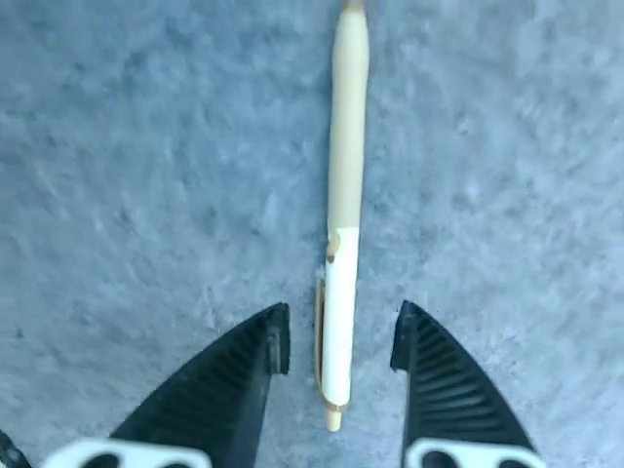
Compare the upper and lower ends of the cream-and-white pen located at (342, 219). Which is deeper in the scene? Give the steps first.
Ends: upper (356, 0); lower (328, 430)
Axis, lower to upper (right, down, forward): x=0.04, y=-0.93, z=-0.35
Result: the lower end

